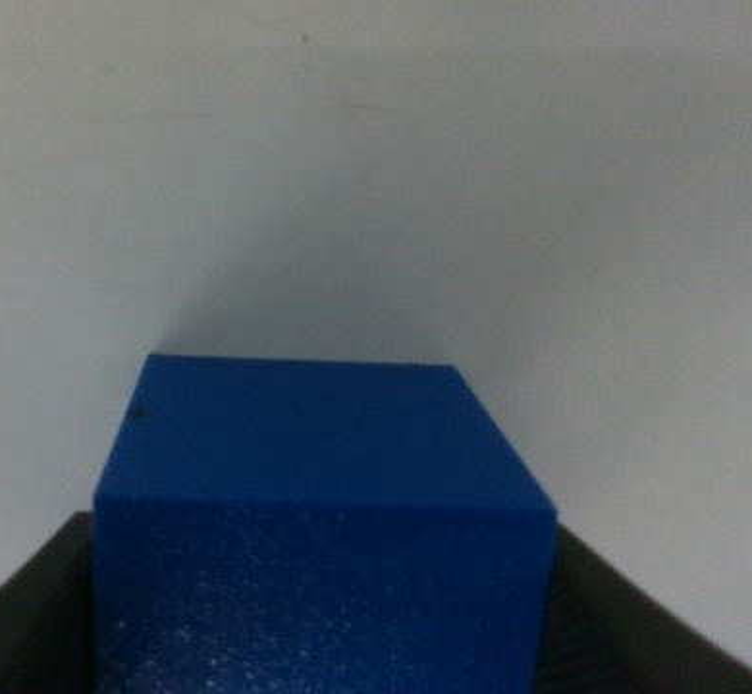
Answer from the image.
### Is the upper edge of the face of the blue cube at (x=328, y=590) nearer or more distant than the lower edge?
Nearer.

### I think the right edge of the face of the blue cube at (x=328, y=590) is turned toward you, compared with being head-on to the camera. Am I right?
No.

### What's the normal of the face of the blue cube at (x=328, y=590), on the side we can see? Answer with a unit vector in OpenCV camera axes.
[0.18, 0.25, -0.95]

